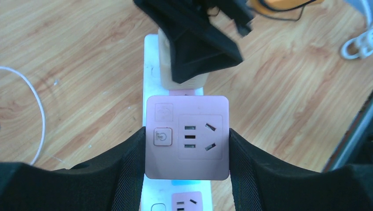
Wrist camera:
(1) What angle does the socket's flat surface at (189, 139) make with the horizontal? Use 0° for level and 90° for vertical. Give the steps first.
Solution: Normal (right, down, forward): x=-0.01, y=-0.27, z=-0.96
Up: x=0.12, y=-0.32, z=-0.94
Result: 8 deg
